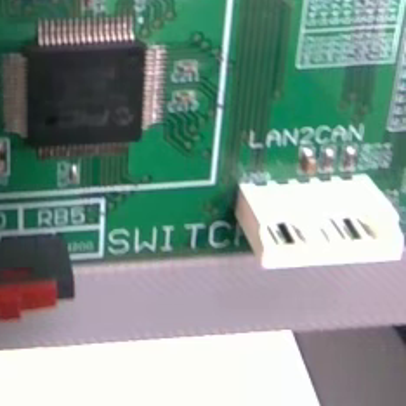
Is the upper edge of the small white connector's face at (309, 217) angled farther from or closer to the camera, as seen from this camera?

farther from the camera

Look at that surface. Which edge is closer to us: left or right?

the left edge

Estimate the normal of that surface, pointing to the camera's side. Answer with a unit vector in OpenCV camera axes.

(0.25, -0.28, -0.93)

